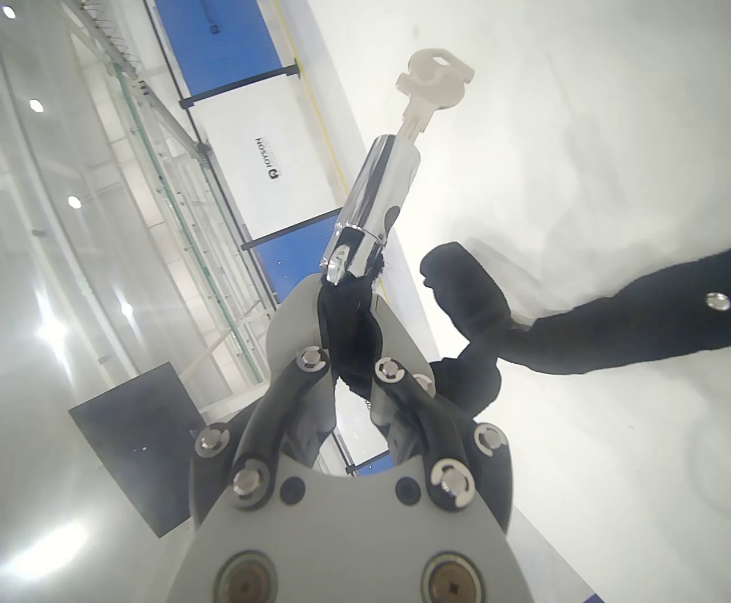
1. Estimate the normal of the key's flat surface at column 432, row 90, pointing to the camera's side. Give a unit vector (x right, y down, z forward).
[0.07, 0.12, -0.99]
